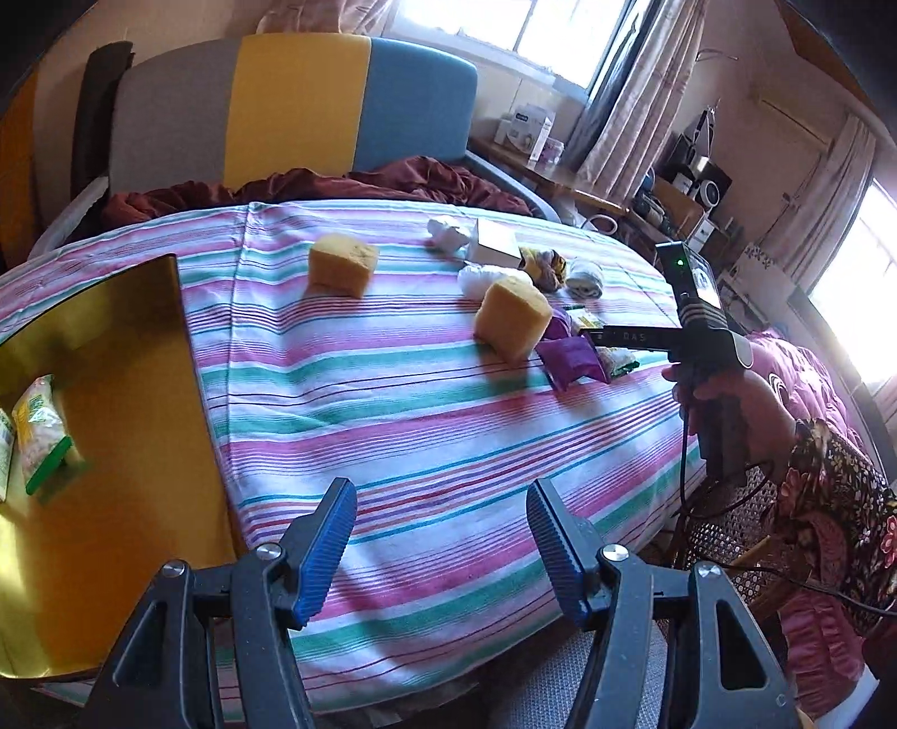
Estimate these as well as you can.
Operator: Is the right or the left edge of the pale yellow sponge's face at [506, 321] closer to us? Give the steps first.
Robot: Normal (right, down, forward): [-0.65, 0.39, -0.65]
Result: The right edge
